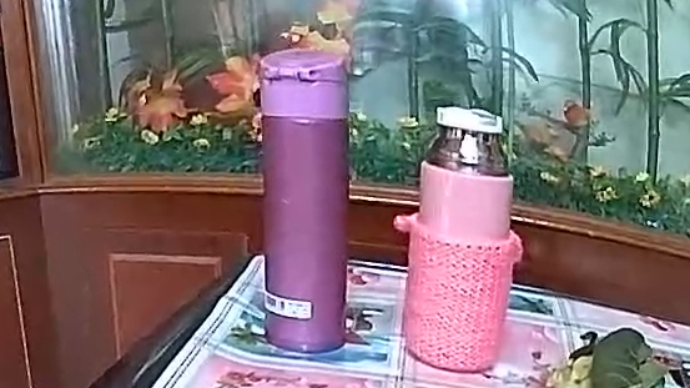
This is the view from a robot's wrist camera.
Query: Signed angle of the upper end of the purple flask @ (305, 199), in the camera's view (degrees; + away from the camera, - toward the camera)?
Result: -10
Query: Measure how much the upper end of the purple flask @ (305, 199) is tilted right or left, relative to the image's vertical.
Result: 0°
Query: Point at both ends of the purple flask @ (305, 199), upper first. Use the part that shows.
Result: (302, 47) and (302, 352)
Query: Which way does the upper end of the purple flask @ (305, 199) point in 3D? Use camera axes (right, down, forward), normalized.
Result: x=0.05, y=-0.99, z=-0.16
